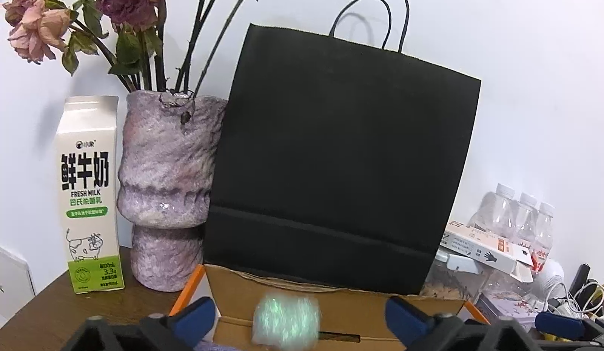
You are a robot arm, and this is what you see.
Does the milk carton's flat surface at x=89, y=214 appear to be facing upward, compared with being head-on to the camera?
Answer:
Nope
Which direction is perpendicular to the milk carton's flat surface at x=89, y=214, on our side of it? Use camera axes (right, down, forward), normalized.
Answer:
(0.59, 0.23, -0.78)
